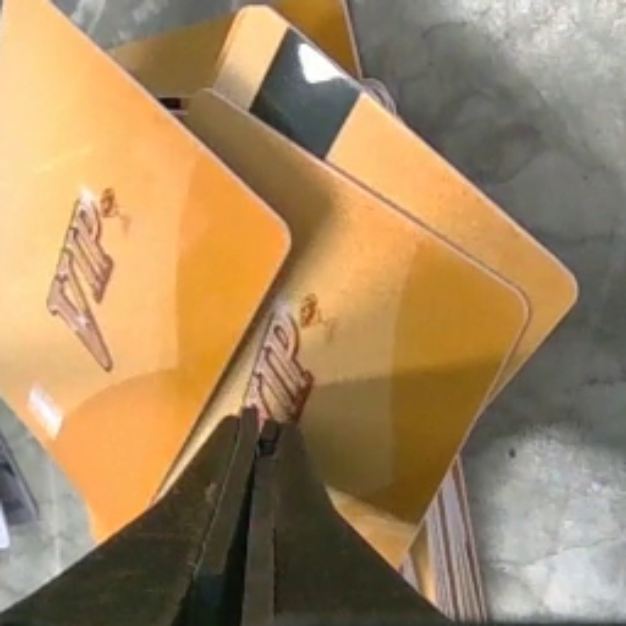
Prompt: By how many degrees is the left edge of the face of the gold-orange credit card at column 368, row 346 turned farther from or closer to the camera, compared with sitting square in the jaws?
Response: Farther by 33°.

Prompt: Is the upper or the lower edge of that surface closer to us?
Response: Upper.

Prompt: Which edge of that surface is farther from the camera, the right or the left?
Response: Left.

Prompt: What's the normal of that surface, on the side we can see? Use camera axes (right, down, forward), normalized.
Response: [-0.53, 0.31, -0.79]

